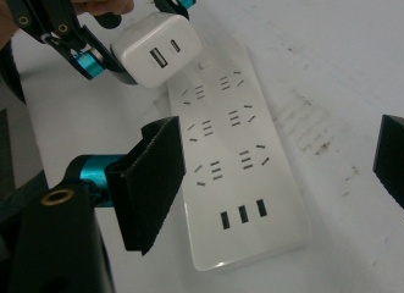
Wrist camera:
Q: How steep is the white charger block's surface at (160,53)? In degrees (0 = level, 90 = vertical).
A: 67 degrees
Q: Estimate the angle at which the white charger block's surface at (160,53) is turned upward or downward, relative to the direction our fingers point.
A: down by 7 degrees
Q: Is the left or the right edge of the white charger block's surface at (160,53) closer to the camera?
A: left
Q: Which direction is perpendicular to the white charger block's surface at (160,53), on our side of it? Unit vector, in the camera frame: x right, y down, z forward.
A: [0.37, 0.36, -0.86]
